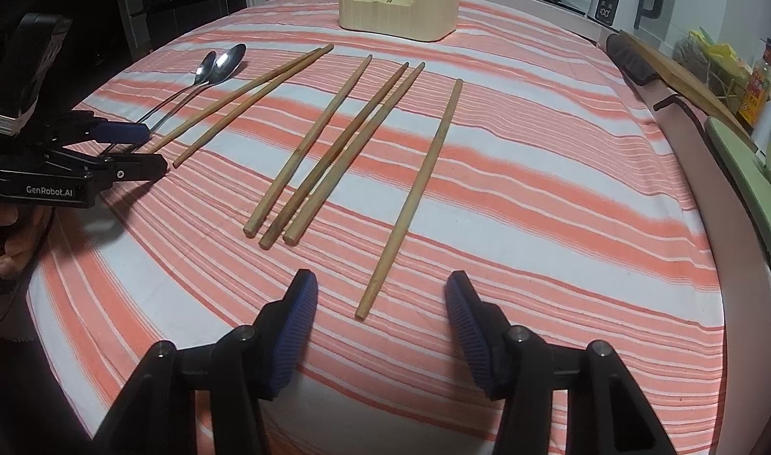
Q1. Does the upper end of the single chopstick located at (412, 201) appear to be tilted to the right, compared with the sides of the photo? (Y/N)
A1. Y

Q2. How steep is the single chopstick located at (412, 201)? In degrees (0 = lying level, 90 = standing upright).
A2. 1°

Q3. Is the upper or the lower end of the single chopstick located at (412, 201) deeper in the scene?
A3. the upper end

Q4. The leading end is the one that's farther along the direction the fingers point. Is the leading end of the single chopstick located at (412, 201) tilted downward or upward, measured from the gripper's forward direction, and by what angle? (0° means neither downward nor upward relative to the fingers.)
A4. upward by 32°

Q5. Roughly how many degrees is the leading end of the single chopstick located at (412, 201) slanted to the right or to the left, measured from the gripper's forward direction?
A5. to the right by 25°

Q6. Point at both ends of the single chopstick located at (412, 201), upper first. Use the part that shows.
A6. (462, 80) and (358, 320)

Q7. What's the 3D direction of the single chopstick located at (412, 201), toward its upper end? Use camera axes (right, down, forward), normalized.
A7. [0.36, -0.74, 0.57]

